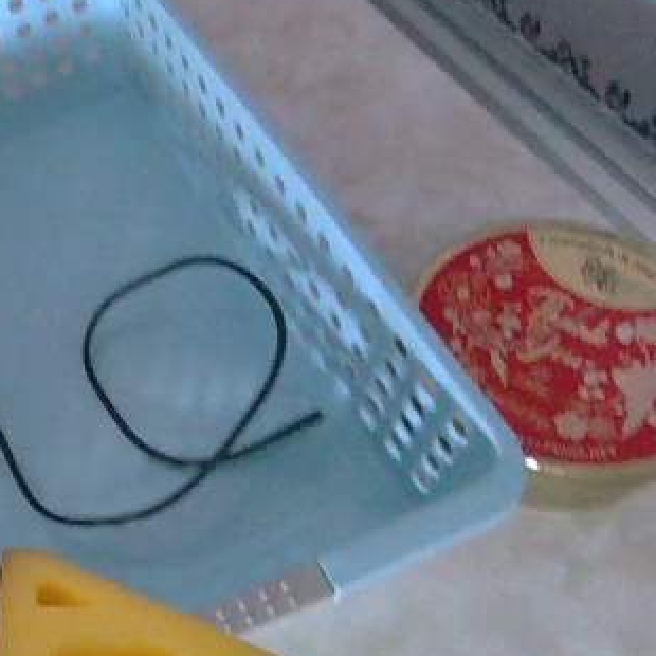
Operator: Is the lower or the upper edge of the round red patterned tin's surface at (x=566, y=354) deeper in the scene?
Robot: The upper edge
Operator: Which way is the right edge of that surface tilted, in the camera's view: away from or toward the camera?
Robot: Away from the camera
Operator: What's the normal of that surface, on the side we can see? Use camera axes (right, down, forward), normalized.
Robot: [0.08, -0.46, -0.89]
